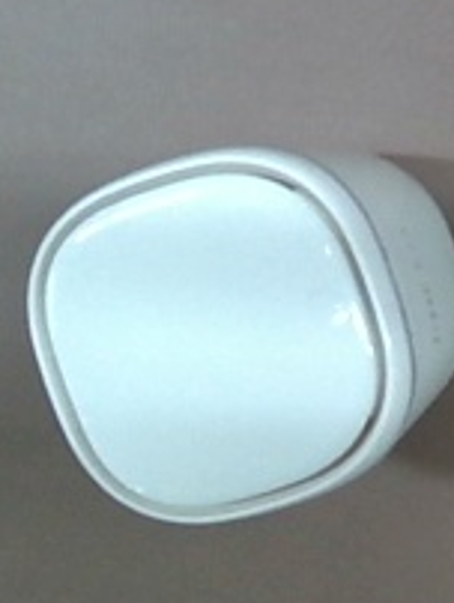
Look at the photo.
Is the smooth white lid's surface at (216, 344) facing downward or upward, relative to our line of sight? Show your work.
Normal (right, down, forward): (-0.42, 0.16, -0.89)
Result: Downward
